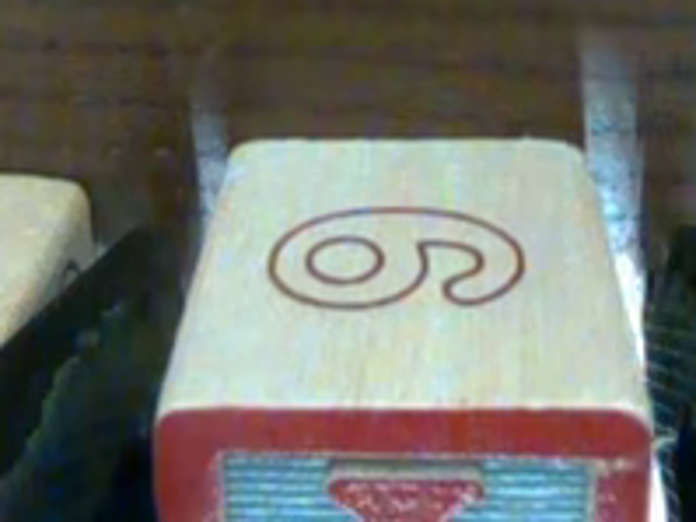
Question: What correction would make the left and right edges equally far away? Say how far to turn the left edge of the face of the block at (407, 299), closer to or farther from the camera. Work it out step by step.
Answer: Normal (right, down, forward): [-0.04, -0.77, -0.64]
Result: turn it closer to the camera by 1°

